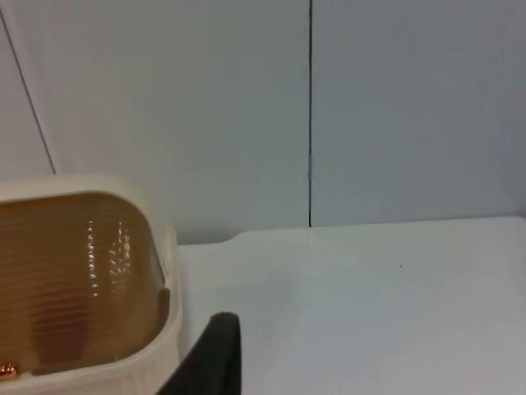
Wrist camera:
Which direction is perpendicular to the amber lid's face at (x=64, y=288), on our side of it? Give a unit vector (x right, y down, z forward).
x=0.13, y=-0.12, z=-0.98

